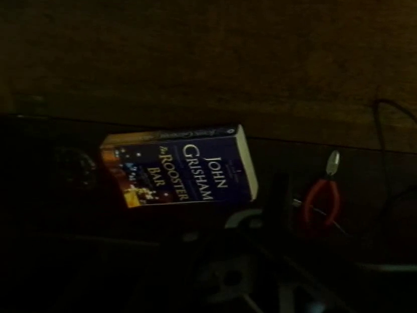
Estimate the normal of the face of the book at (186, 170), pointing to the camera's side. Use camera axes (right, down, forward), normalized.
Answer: (-0.32, 0.57, -0.76)
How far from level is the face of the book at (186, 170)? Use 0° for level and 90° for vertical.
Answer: 3 degrees.
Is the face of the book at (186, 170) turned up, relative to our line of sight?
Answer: No.
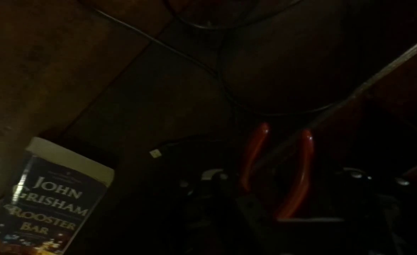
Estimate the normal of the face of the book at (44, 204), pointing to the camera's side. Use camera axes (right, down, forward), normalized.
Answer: (0.07, 0.53, -0.85)
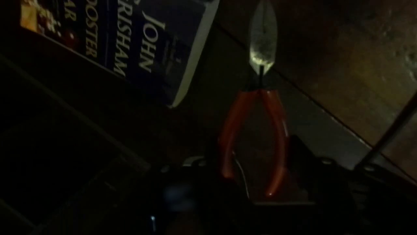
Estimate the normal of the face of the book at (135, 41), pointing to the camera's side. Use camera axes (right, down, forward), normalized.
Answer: (-0.39, 0.49, -0.78)
